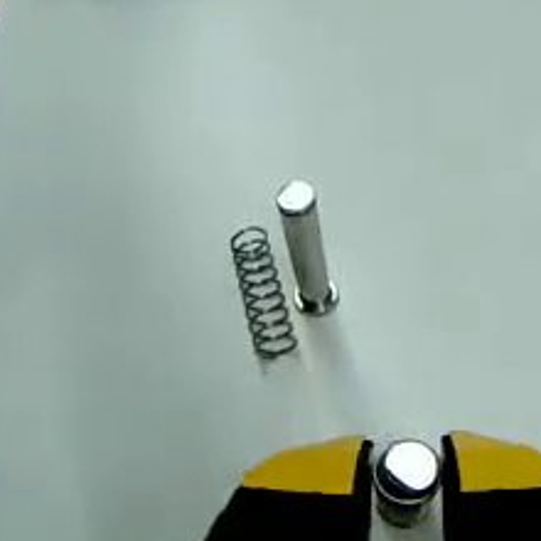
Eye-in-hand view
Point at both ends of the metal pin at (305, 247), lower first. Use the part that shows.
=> (320, 314) and (292, 180)
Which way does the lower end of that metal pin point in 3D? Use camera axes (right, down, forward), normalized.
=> x=0.17, y=0.56, z=0.81
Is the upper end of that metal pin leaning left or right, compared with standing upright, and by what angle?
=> 0 deg
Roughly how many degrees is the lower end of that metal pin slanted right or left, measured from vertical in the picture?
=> right by 12 deg
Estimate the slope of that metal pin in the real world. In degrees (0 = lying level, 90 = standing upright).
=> 90 deg
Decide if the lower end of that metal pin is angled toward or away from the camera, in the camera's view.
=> away
